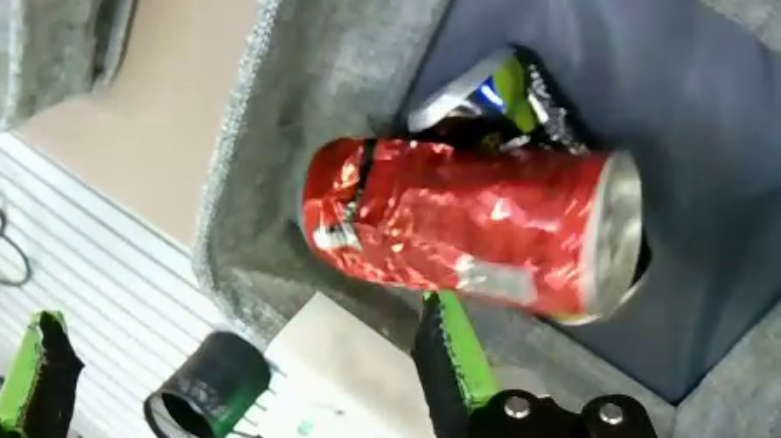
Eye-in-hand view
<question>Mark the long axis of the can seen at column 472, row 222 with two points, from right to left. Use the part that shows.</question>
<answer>column 641, row 239 and column 302, row 204</answer>
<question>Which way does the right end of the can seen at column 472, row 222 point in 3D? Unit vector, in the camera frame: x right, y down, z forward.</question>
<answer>(0.93, 0.10, -0.36)</answer>
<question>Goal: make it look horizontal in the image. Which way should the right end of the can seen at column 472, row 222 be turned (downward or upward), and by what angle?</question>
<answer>turn it 6° upward</answer>
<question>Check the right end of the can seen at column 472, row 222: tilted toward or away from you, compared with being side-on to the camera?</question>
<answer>toward me</answer>
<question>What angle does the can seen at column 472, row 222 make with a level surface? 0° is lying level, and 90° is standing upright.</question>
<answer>5°</answer>
